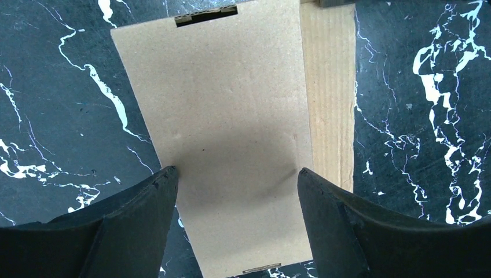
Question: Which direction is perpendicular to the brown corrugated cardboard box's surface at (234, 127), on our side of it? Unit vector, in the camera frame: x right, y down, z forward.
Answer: [0.09, 0.39, -0.91]

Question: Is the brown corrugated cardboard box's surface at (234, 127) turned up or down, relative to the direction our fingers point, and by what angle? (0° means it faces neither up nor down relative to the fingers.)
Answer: up by 26°

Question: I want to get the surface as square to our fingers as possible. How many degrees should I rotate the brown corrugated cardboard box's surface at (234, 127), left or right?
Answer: turn it left by 4°

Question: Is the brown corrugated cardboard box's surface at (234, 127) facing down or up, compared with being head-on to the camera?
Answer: down

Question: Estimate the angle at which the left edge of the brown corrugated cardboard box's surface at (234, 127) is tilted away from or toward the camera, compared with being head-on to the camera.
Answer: toward the camera by 3°

